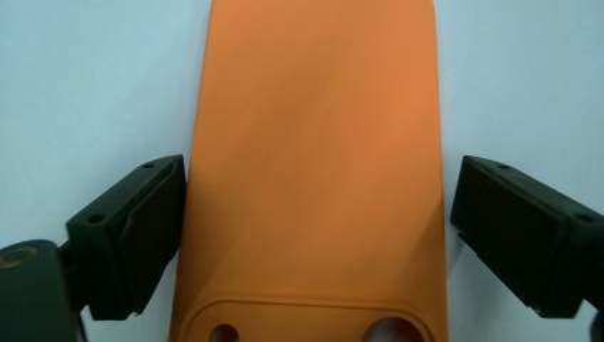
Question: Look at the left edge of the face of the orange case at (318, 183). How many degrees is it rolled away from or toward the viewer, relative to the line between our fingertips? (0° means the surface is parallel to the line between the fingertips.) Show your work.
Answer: Normal (right, down, forward): x=0.02, y=-0.20, z=-0.98
Line between the fingertips: x=1.00, y=0.00, z=0.00
Result: 1° toward the viewer

